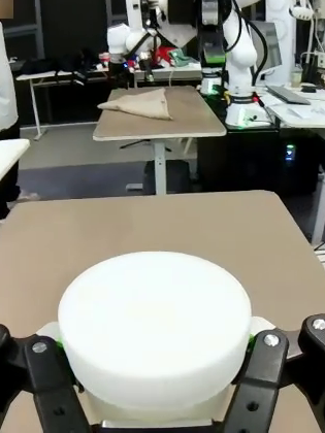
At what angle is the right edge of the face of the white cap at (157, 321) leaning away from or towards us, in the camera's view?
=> towards us by 4 degrees
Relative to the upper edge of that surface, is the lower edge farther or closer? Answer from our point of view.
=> closer
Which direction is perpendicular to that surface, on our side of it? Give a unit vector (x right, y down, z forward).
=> (-0.04, -0.85, -0.52)
